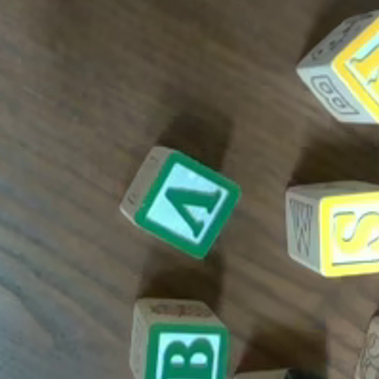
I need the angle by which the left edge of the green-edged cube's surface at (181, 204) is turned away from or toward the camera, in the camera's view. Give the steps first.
Normal (right, down, forward): (0.24, 0.12, -0.96)
Result: toward the camera by 14 degrees

